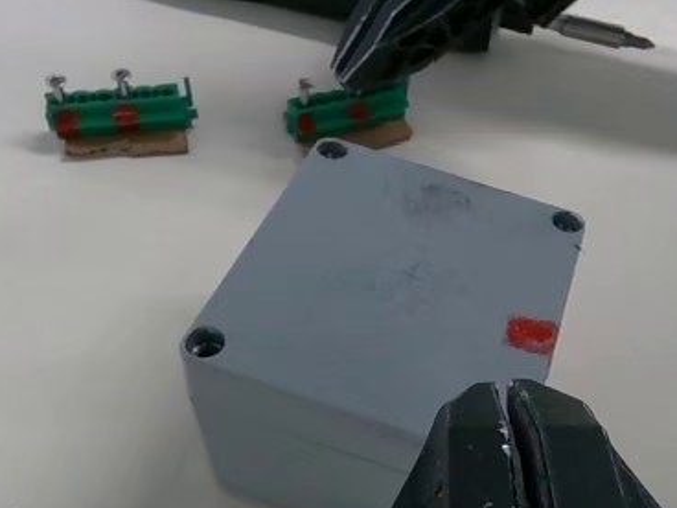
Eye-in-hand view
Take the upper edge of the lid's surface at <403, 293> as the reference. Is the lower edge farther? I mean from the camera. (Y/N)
N
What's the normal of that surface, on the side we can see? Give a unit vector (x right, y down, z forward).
x=0.05, y=-0.71, z=-0.70
